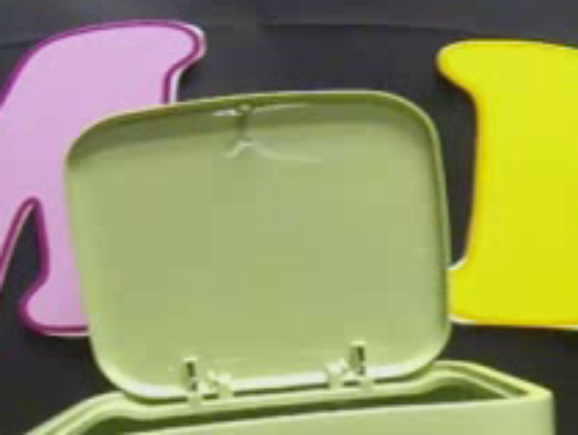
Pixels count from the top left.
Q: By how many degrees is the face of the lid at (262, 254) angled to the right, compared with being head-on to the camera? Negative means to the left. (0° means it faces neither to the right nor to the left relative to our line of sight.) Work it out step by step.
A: Normal (right, down, forward): x=0.07, y=-0.11, z=-0.99
Result: 2
